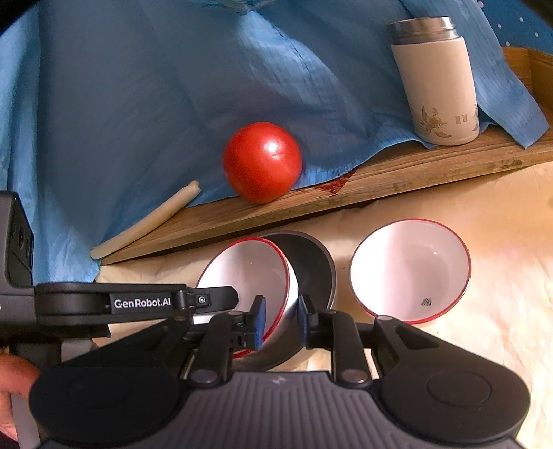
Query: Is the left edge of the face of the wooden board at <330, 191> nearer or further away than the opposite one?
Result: further away
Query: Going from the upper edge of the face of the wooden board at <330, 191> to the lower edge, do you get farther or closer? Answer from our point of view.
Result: closer
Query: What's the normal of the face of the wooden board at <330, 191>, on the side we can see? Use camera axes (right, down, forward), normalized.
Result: [-0.45, -0.66, -0.60]
